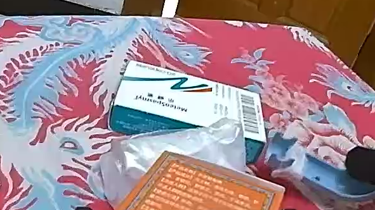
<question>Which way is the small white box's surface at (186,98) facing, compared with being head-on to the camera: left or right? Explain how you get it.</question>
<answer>Normal (right, down, forward): [0.27, -0.77, -0.58]
Result: right</answer>
